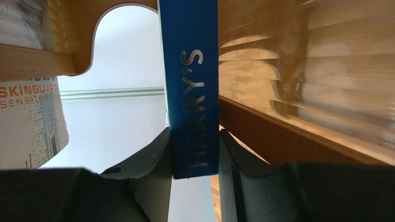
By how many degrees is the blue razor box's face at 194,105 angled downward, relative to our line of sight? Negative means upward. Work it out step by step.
Normal (right, down, forward): x=0.13, y=0.25, z=-0.96
Result: 13
